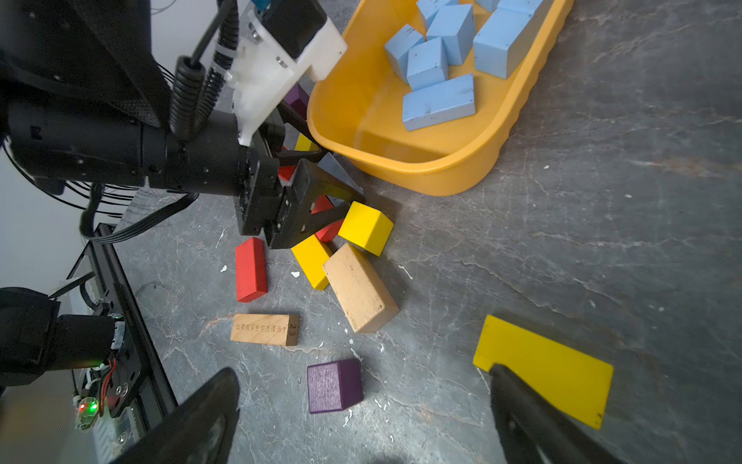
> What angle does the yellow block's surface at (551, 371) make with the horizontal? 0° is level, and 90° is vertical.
0 deg
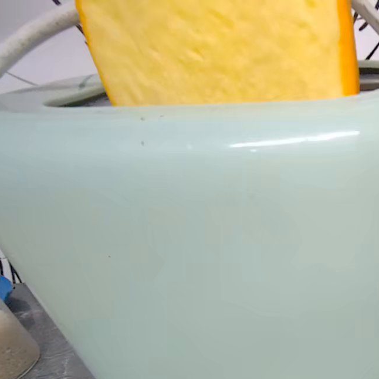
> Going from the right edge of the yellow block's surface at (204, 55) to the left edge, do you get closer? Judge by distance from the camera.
nope
